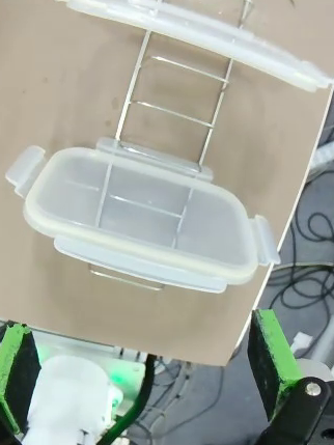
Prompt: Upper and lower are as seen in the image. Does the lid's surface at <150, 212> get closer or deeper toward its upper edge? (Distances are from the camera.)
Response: Deeper.

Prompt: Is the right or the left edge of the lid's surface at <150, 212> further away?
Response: The right edge.

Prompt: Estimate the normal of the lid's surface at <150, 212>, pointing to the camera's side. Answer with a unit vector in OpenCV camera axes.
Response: x=0.30, y=-0.82, z=-0.48

